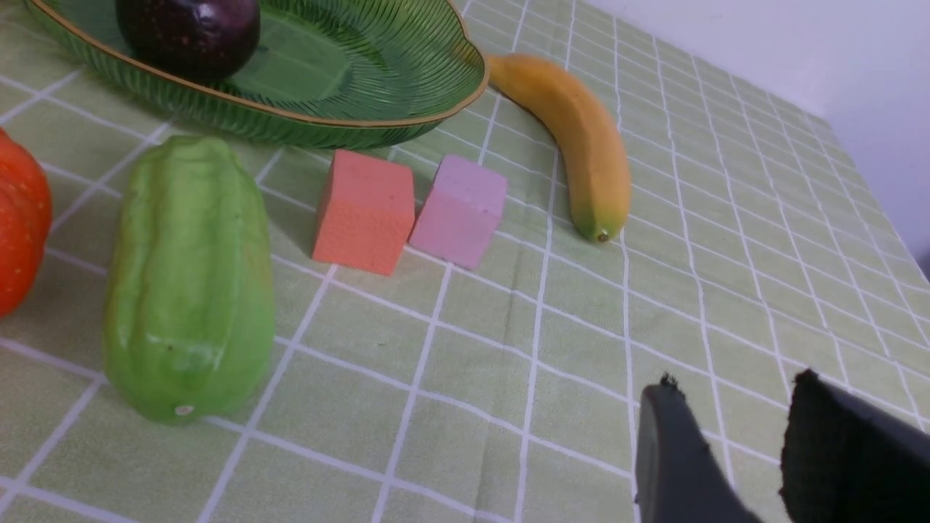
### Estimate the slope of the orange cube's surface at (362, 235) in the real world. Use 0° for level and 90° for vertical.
89 degrees

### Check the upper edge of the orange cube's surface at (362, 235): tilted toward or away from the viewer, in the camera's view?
toward

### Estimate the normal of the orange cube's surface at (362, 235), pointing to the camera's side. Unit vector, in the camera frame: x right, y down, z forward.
(0.06, 0.66, -0.75)

